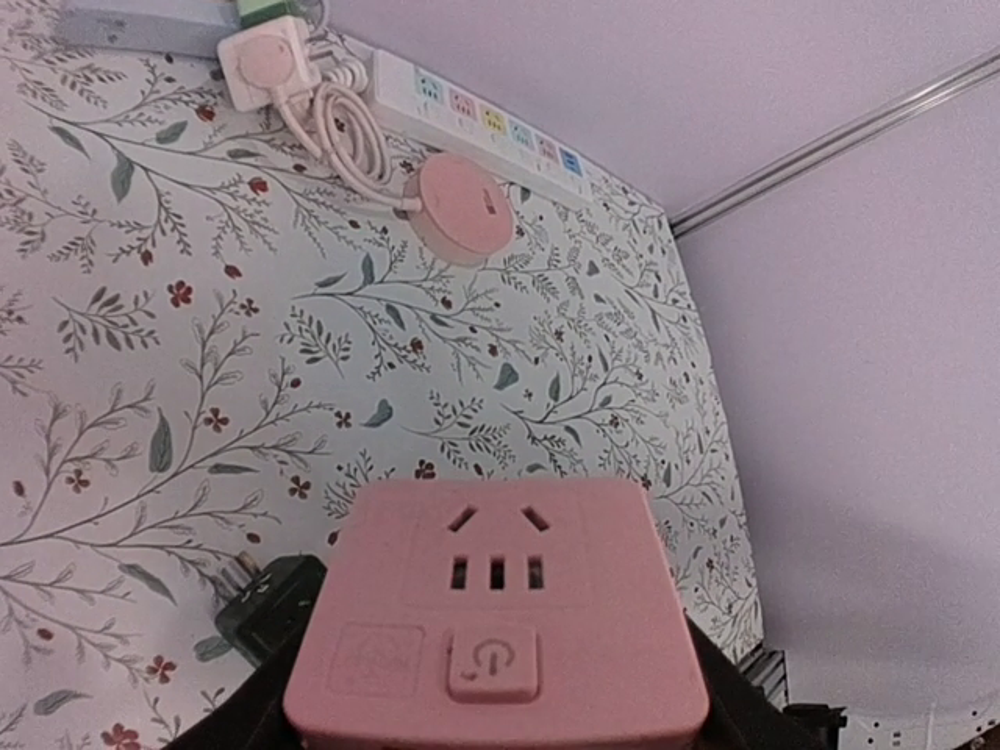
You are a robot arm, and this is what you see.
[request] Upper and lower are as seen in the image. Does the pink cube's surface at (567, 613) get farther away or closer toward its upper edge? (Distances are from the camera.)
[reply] farther away
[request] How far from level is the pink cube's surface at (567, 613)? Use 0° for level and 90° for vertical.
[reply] 52°
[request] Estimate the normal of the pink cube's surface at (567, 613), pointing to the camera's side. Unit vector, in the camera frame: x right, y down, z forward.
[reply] x=0.03, y=-0.88, z=-0.48
